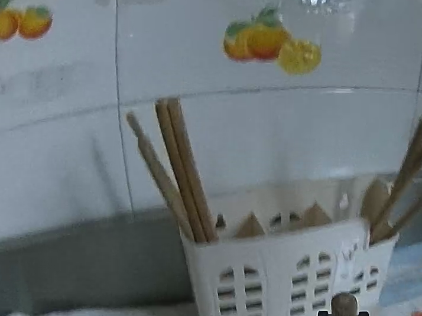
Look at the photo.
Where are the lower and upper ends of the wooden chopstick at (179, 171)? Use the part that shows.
(202, 243) and (159, 99)

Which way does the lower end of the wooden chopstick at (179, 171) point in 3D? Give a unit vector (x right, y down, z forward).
(0.20, 0.83, 0.53)

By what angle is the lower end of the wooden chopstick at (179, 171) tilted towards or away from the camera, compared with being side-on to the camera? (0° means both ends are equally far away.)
away from the camera by 34°

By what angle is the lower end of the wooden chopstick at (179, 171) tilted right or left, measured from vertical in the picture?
right by 17°

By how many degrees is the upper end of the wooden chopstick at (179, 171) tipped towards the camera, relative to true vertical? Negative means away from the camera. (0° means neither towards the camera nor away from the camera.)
10

